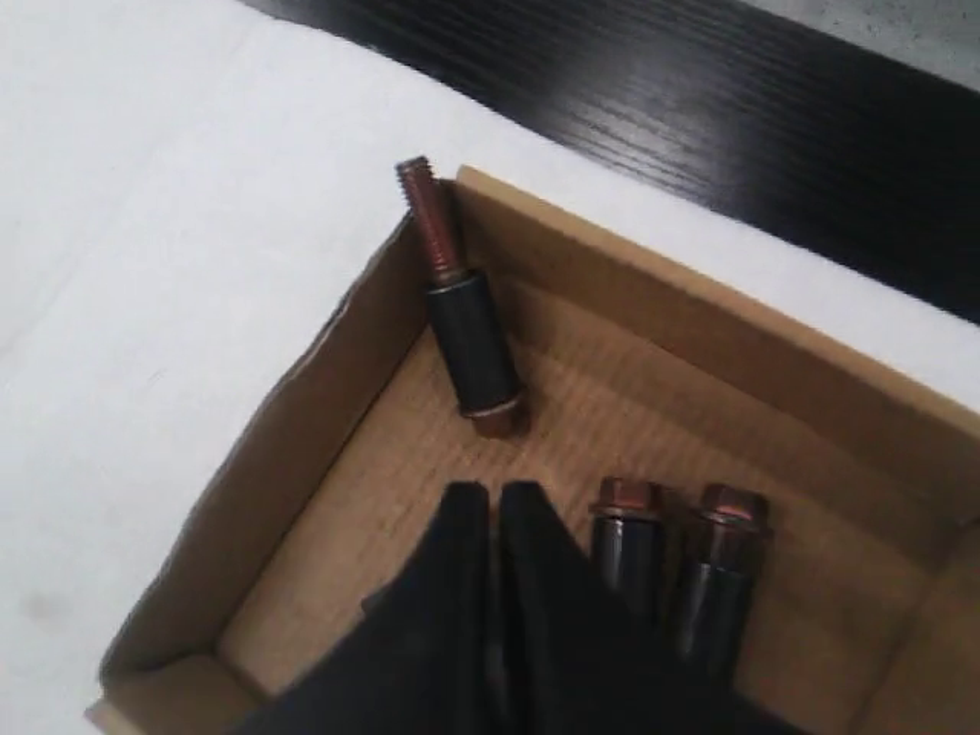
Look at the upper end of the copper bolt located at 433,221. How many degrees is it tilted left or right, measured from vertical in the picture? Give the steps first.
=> Ends: upper 412,158; lower 453,282
Result: 18° left.
